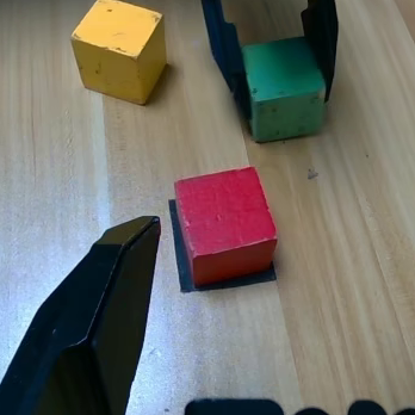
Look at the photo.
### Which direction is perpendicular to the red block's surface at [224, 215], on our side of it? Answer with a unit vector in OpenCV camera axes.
x=-0.01, y=-0.47, z=-0.88

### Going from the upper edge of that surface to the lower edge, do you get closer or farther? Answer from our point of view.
Closer

